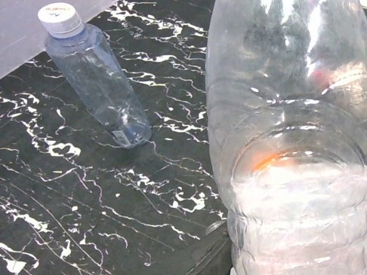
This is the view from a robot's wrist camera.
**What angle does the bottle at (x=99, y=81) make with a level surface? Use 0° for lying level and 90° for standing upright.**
86°.

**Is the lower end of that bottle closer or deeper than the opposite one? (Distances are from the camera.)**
Deeper.

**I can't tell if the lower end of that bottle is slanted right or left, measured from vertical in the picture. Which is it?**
Right.

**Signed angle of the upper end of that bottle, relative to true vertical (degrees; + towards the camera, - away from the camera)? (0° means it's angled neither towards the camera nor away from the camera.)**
-3

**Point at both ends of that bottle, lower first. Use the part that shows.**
(x=139, y=144) and (x=48, y=4)

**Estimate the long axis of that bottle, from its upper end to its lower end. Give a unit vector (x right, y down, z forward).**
(0.27, 0.65, 0.71)

